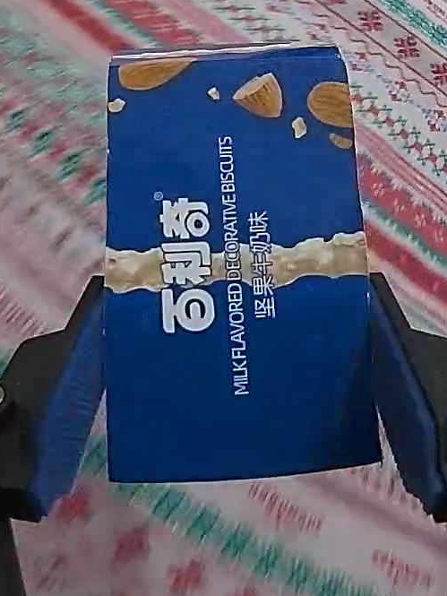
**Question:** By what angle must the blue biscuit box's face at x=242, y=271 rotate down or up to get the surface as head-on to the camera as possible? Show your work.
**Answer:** Normal (right, down, forward): x=0.00, y=-0.05, z=-1.00
Result: Turn it 5 degrees down

